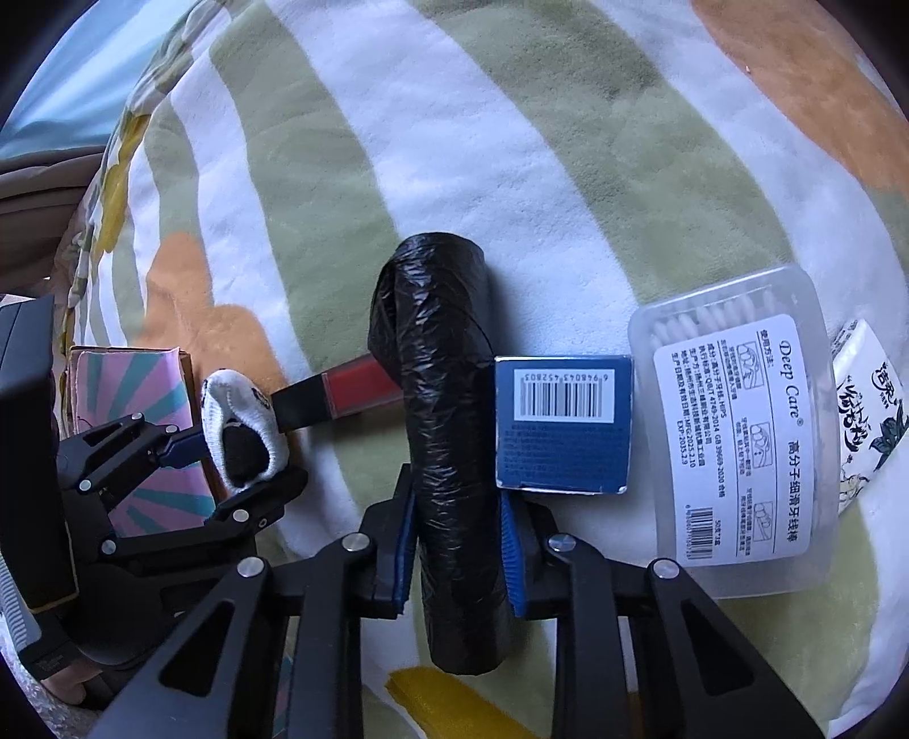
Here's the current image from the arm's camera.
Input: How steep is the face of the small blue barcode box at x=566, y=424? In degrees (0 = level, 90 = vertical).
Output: 7°
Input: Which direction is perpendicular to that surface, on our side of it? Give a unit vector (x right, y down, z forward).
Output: (-0.42, 0.02, -0.91)
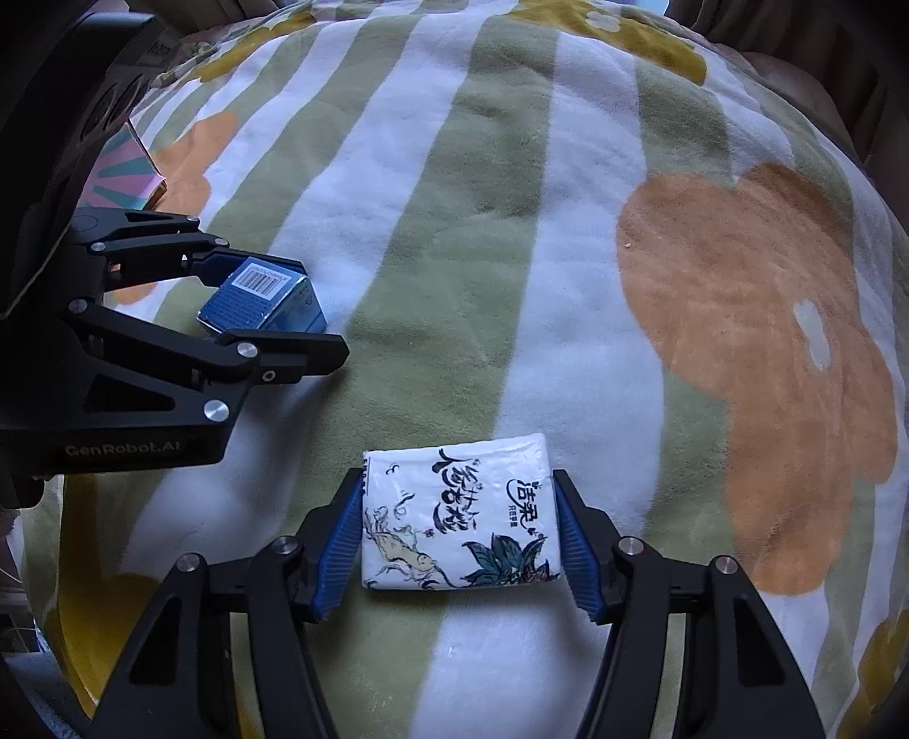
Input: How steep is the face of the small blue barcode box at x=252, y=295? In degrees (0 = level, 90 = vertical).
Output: 7°
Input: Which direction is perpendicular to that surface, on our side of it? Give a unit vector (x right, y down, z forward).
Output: (0.03, -0.44, -0.90)
